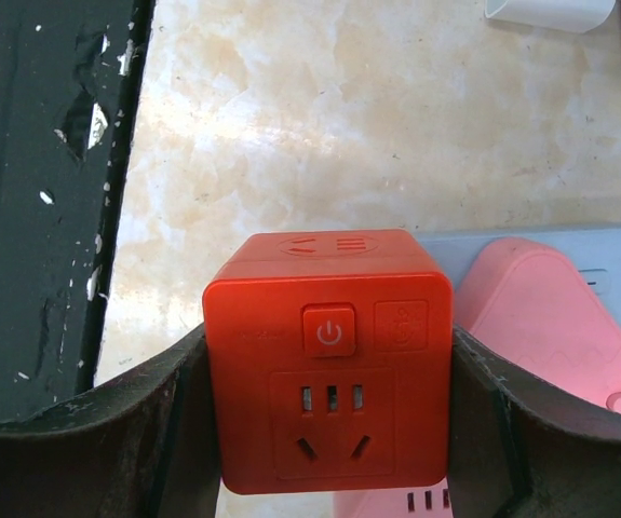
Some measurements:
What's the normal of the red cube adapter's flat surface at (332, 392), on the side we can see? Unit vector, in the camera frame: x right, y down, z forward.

x=-0.05, y=0.22, z=-0.97

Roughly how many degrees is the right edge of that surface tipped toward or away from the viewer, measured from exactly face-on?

0°.

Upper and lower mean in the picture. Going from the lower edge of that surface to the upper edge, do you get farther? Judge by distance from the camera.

No.

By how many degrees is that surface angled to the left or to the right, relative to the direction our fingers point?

To the right by 1°.

